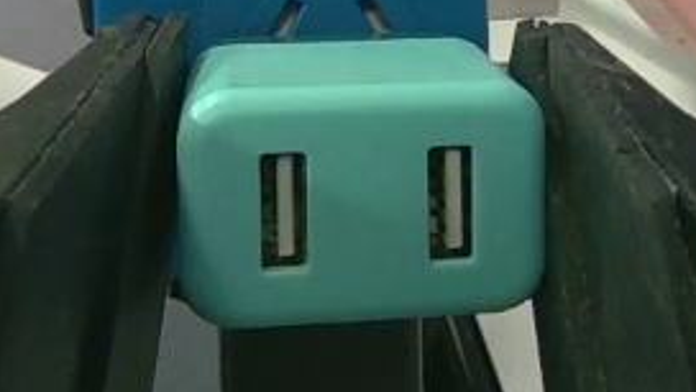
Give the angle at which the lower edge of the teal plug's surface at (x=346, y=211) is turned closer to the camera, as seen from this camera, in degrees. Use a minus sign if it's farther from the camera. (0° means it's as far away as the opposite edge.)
-8

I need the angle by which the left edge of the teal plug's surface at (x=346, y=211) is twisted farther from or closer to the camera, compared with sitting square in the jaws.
1 degree closer to the camera

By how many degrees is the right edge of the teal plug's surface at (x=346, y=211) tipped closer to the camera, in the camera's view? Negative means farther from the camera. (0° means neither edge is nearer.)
0

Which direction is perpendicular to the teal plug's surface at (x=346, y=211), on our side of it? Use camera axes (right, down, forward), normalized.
[0.00, 0.12, -0.99]

